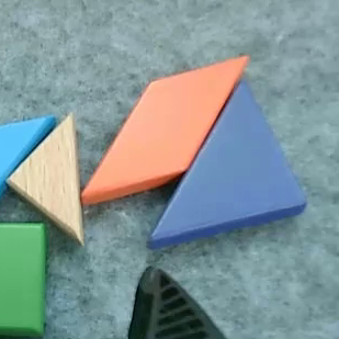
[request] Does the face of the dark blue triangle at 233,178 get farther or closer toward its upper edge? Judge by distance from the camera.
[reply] farther
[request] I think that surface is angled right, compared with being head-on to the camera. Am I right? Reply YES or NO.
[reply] YES
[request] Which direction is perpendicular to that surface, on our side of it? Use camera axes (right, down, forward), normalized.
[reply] (0.08, -0.43, -0.90)
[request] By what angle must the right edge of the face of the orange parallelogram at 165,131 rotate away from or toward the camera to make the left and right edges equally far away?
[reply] turn it 6° toward the camera
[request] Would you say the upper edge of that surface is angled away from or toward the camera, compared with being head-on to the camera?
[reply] away
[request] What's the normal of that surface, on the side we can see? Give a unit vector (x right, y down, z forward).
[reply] (0.10, -0.42, -0.90)
